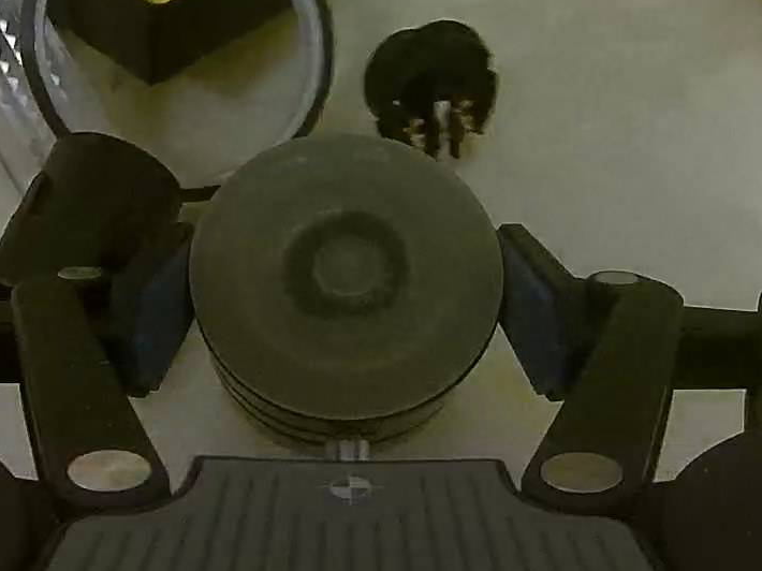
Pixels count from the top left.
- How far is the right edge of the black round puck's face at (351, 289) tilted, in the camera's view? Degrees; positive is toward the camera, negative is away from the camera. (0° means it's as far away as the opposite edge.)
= 2
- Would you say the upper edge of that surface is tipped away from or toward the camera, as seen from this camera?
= Away from the camera
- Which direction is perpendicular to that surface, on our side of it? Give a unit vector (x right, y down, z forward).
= x=0.00, y=-0.34, z=-0.94
